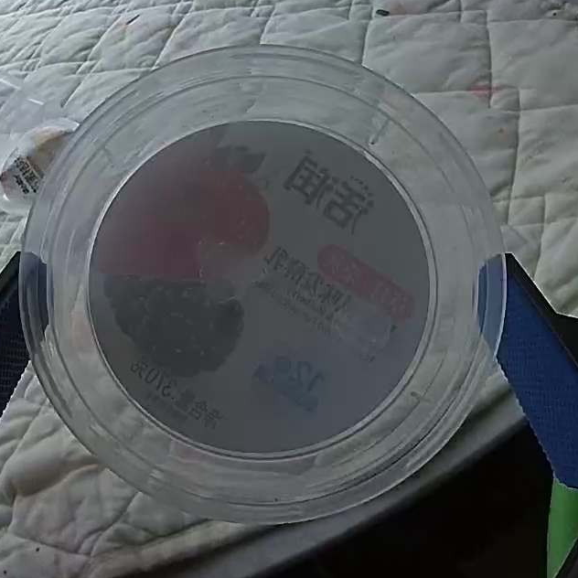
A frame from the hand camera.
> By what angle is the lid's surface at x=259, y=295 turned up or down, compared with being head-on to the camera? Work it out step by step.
Normal (right, down, forward): x=0.03, y=-0.01, z=-1.00
Result: 0 degrees.
